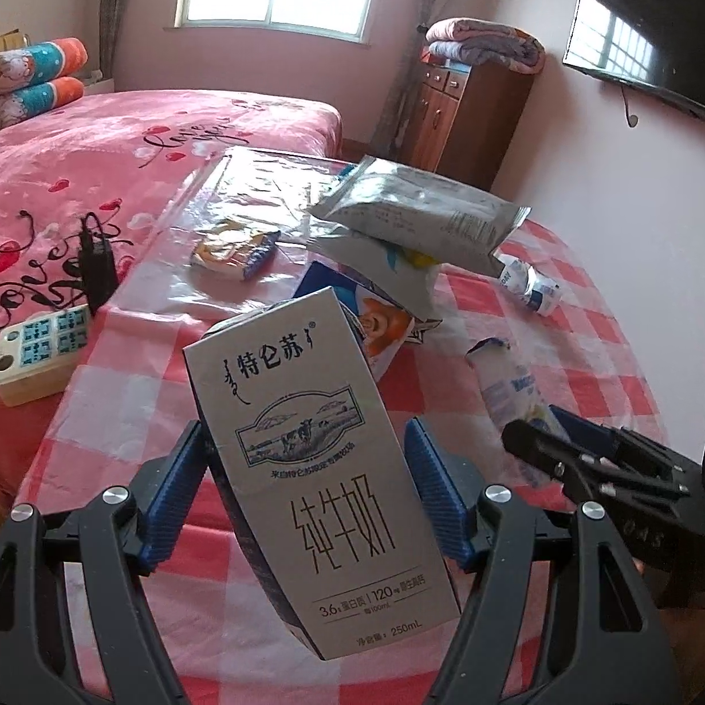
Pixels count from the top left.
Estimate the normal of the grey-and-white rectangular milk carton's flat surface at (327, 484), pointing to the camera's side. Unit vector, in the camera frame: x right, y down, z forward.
(0.08, -0.13, -0.99)
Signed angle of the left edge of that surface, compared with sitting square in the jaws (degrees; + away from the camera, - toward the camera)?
3
